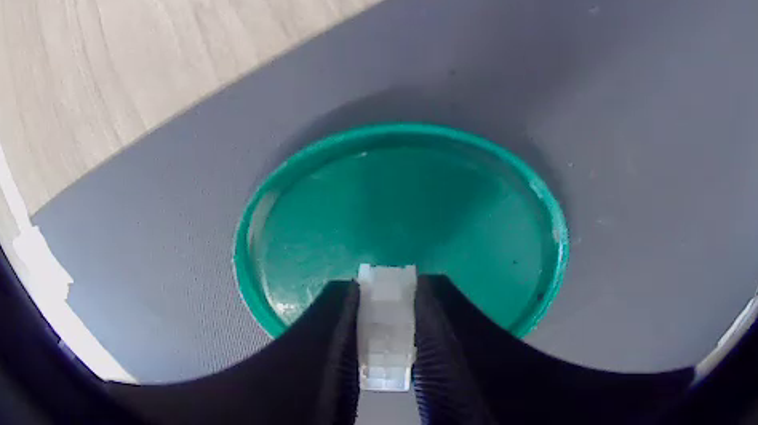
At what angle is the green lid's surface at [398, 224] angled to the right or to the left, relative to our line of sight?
Right by 3 degrees.
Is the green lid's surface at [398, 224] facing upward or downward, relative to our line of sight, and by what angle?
Down by 23 degrees.
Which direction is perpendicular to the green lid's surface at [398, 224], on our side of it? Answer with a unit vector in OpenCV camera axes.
x=0.01, y=0.37, z=-0.93
